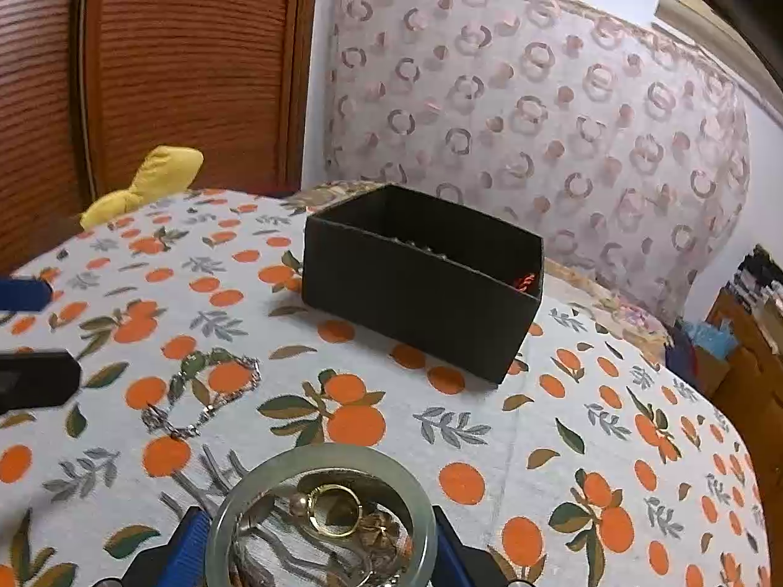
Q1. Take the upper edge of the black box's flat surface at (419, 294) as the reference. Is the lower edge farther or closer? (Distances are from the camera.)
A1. Farther

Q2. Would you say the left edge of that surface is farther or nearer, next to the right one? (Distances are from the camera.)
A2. Farther

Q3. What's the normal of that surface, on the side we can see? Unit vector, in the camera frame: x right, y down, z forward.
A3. (-0.37, 0.42, -0.83)

